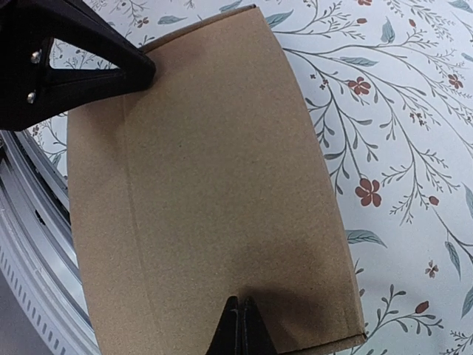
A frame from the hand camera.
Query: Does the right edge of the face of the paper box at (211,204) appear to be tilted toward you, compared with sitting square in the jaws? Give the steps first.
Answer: Normal (right, down, forward): (-0.24, -0.18, -0.95)
Line between the fingertips: (1.00, -0.02, -0.01)
Result: Yes.
